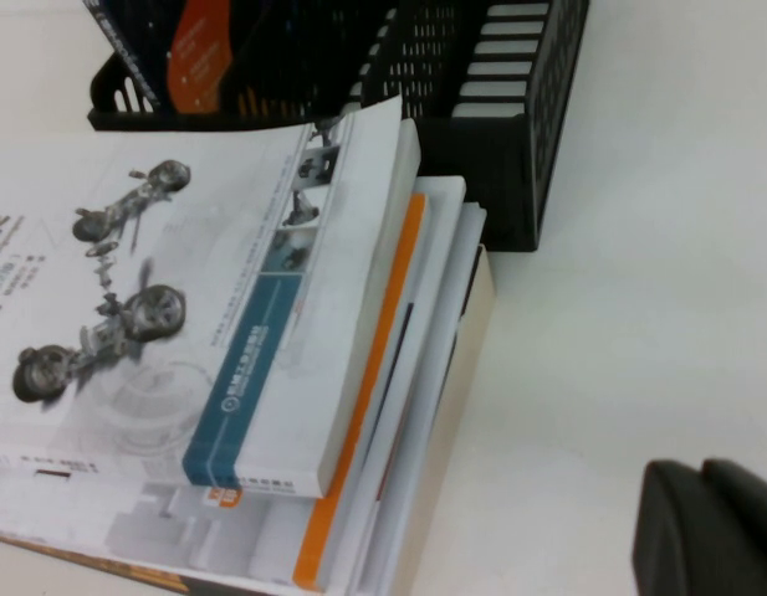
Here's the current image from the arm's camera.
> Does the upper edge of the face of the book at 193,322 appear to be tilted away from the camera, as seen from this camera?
Yes.
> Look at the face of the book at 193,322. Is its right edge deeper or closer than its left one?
Closer.
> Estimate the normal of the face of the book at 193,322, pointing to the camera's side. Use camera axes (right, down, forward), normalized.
[-0.21, -0.62, -0.75]
